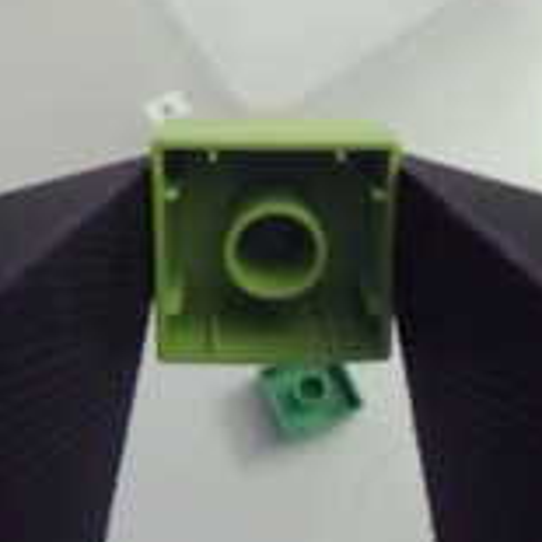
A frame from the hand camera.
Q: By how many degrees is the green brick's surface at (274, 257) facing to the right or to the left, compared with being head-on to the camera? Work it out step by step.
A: Normal (right, down, forward): (-0.03, 0.35, -0.94)
Result: 1 degree to the left
